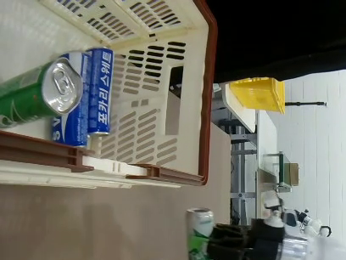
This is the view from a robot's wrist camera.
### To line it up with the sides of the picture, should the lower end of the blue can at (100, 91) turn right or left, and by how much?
Turn it right by 2°

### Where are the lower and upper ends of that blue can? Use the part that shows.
(100, 135) and (102, 47)

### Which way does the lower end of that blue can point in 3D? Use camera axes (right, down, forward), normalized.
[0.03, 1.00, -0.06]

